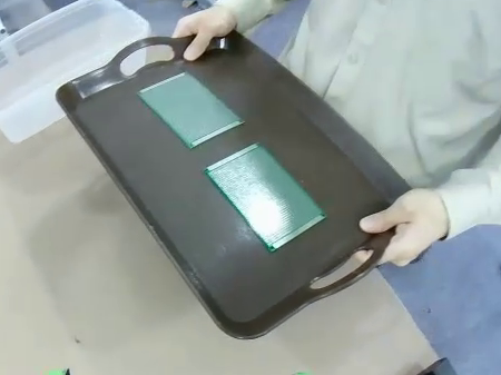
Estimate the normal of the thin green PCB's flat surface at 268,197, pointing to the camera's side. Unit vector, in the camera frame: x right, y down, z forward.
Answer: (0.14, -0.56, -0.82)
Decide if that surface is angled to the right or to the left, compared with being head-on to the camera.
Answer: right
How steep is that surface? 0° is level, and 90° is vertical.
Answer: 3°
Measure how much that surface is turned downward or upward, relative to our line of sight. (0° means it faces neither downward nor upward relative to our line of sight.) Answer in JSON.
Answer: {"direction": "up", "degrees": 33}
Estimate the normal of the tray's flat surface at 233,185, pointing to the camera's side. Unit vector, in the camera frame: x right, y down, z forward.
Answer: (0.14, -0.55, -0.83)
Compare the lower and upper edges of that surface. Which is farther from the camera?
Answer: upper
